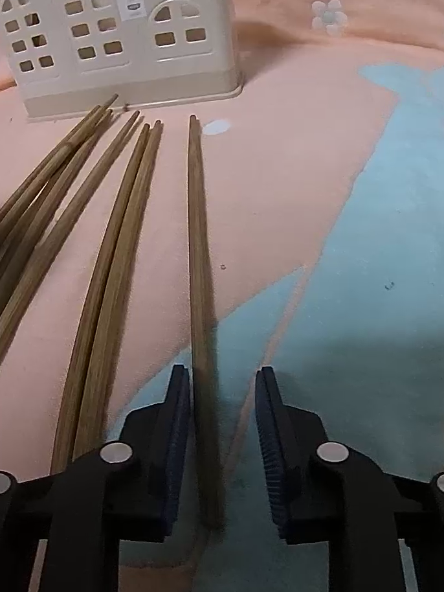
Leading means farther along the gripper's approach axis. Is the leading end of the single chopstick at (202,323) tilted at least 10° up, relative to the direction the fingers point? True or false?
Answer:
True
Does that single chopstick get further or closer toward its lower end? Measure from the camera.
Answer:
Closer
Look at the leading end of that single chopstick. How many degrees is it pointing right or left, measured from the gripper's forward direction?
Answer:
4° left
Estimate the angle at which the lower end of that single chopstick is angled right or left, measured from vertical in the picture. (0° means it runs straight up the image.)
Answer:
3° right
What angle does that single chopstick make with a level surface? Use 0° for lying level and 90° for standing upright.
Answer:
0°
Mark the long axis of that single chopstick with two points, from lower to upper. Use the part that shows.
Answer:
(214,530) and (193,114)
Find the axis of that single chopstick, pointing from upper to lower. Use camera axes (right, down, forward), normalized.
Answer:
(0.07, 0.78, -0.62)
